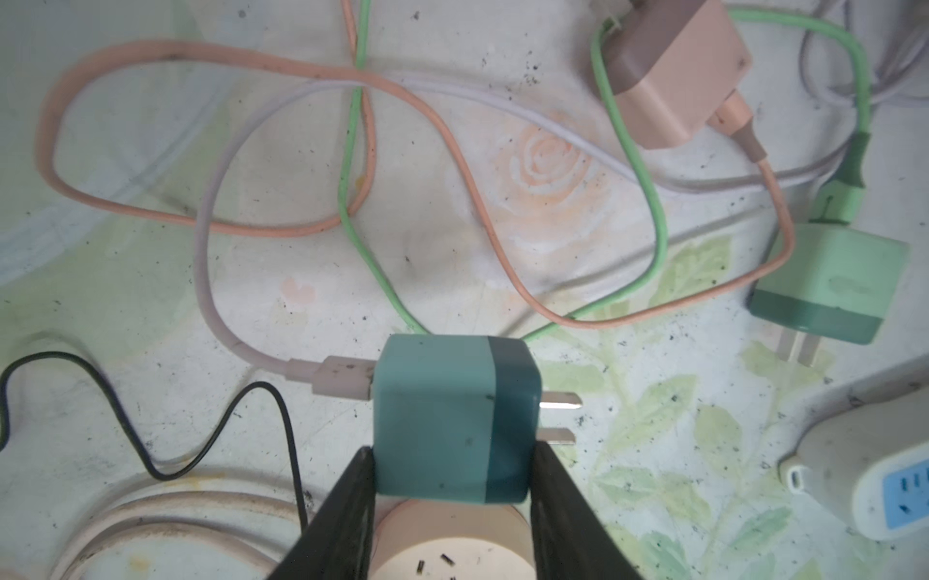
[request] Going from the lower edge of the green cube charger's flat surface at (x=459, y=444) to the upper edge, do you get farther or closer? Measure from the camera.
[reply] closer
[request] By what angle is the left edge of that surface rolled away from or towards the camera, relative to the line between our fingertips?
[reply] away from the camera by 1 deg
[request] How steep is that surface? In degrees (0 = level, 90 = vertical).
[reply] 3 deg
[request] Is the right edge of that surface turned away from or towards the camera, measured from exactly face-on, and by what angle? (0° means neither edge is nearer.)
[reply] 0 deg
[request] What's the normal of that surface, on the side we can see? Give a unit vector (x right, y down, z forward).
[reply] [0.02, 0.21, -0.98]
